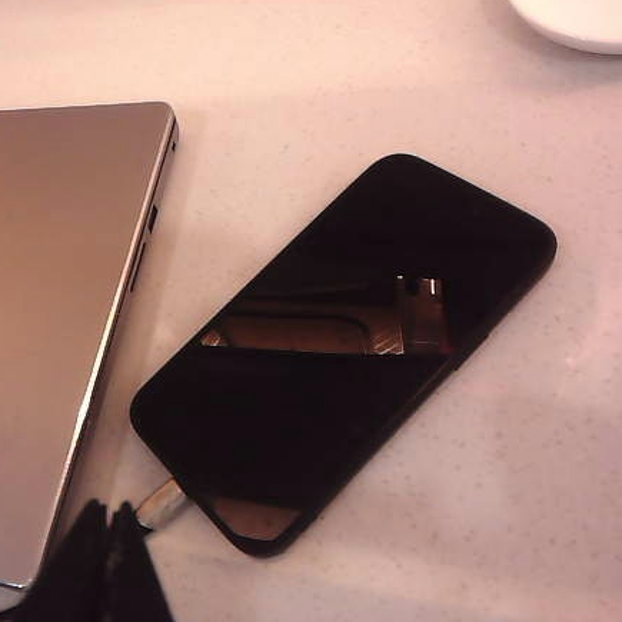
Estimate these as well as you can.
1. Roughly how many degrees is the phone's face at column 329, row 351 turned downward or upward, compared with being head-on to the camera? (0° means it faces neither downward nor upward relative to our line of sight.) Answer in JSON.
{"direction": "up", "degrees": 24}
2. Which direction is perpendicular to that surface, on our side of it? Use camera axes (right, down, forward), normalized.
x=-0.12, y=-0.46, z=-0.88
